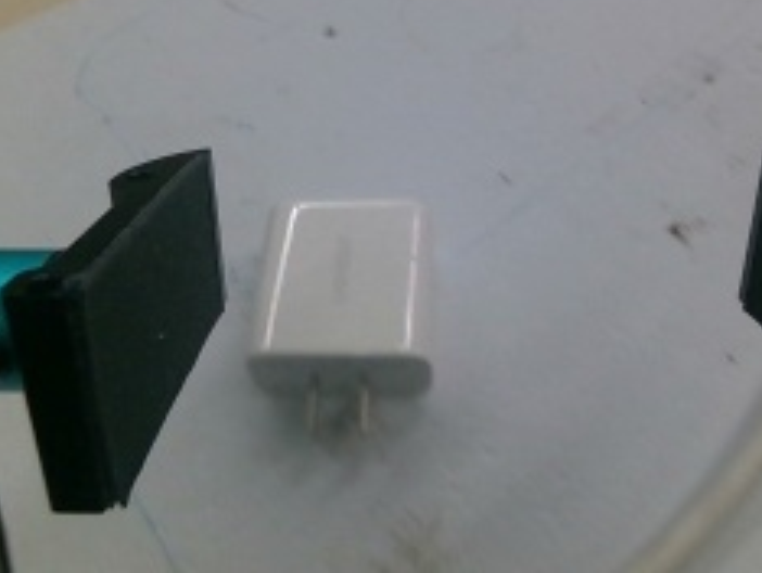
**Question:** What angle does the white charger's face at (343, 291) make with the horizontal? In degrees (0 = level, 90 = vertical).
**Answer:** 2 degrees.

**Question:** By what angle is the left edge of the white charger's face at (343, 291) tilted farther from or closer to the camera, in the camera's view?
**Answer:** Farther from the camera by 8 degrees.

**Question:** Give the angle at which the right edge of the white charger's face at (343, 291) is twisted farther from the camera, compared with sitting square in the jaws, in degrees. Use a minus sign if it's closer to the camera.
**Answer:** -2

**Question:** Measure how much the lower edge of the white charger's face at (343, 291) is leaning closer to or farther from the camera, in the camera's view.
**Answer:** Closer to the camera by 32 degrees.

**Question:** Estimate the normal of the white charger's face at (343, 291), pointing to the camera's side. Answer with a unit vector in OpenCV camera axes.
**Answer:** (-0.08, -0.53, -0.84)

